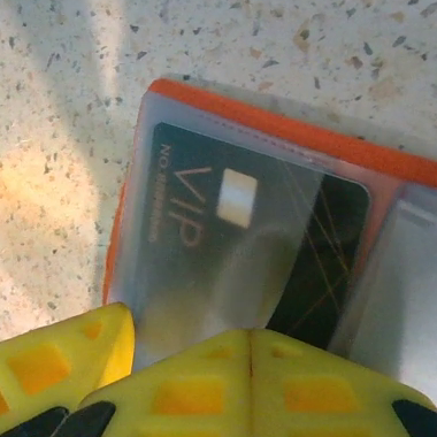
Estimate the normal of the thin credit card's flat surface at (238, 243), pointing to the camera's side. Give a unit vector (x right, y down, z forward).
x=-0.63, y=0.13, z=-0.77

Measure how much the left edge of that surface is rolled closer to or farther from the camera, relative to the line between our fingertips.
Farther by 35 deg.

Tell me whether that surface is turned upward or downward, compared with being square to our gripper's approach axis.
Up.

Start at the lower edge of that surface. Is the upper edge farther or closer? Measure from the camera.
Closer.

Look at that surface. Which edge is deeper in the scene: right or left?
Left.

